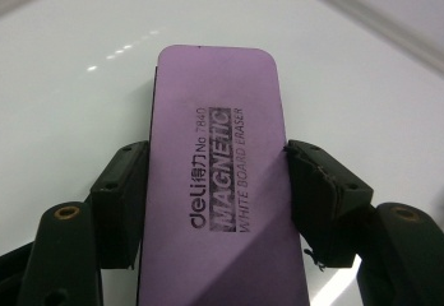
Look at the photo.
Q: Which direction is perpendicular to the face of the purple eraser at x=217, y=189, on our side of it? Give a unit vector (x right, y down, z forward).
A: x=0.15, y=-0.39, z=-0.91
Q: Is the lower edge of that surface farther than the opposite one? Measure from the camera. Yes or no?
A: No.
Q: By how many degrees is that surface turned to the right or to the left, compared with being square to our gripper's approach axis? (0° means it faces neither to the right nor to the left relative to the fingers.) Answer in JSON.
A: {"direction": "right", "degrees": 4}
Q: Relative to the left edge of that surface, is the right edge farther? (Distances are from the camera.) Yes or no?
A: Yes.
